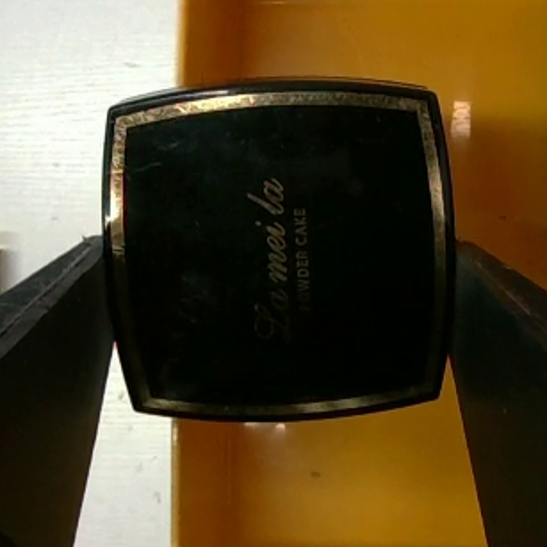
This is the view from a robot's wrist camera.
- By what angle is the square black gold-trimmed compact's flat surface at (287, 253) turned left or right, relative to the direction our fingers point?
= 0°
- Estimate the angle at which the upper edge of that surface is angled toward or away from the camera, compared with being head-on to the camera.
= 14° toward
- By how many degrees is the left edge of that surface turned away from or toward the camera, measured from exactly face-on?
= 0°
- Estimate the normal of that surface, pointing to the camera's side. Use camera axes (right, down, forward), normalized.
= x=-0.03, y=0.28, z=-0.96
